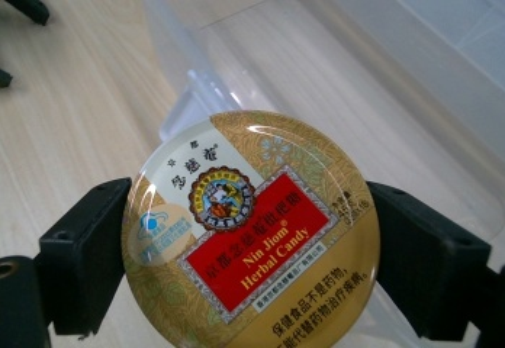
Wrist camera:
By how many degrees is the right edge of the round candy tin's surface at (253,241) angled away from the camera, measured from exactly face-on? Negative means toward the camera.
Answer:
6
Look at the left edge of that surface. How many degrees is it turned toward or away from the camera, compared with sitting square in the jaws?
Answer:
away from the camera by 2 degrees
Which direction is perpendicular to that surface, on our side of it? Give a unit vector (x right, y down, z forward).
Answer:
(0.10, -0.22, -0.97)
